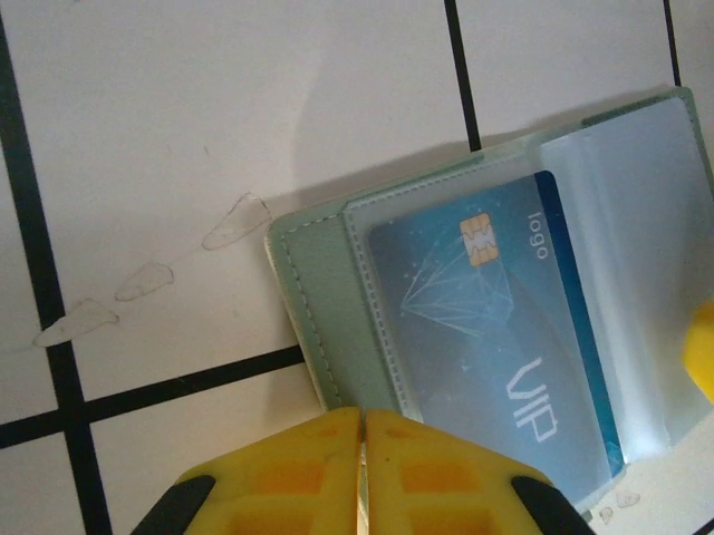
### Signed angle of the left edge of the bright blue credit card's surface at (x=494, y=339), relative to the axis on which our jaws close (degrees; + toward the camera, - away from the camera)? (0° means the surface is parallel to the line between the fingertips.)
23

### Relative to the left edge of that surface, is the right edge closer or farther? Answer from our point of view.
farther

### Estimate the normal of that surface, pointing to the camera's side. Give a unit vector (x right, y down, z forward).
(0.39, -0.02, -0.92)

